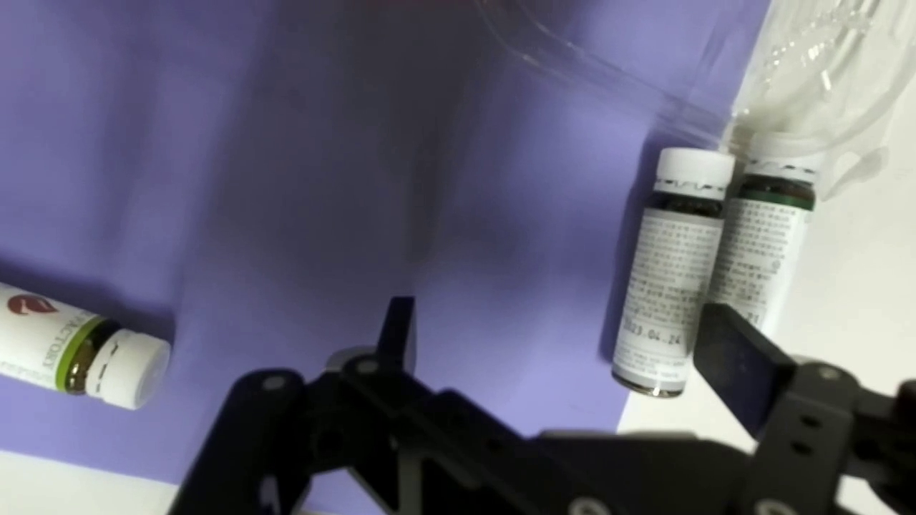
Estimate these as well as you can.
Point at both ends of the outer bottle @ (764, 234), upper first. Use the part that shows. (790, 133) and (739, 329)
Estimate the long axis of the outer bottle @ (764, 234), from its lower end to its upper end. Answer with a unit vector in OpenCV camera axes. (0.20, -0.98, -0.09)
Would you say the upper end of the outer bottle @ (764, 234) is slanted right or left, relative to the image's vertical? Right
